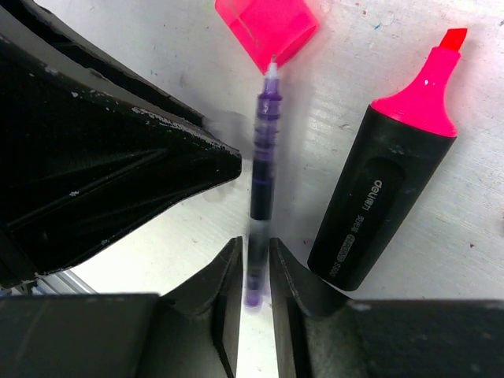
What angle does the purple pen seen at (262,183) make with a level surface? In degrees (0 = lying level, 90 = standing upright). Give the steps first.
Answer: Ends: upper (271,55); lower (253,309)
Axis, lower to upper (right, down, forward): [0.05, -0.90, -0.44]
Up: [-0.50, 0.34, -0.79]
Result: 1 degree.
